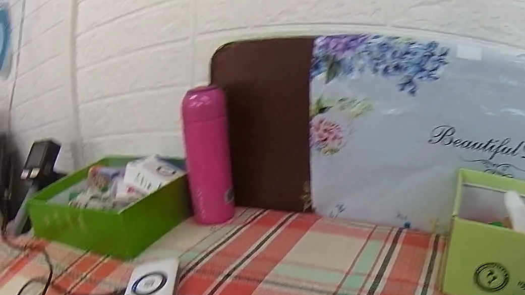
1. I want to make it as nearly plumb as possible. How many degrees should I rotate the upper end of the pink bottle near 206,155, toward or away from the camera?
0°
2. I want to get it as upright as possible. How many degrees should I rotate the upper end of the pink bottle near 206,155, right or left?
0°
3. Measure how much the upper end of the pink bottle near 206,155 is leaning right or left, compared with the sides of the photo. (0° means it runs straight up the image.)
6° left
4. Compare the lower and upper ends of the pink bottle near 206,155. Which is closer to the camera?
the upper end
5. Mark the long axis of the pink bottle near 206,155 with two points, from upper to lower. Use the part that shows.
202,86 and 215,224
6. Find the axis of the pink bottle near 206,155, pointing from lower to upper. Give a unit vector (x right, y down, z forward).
x=-0.07, y=-0.96, z=-0.26
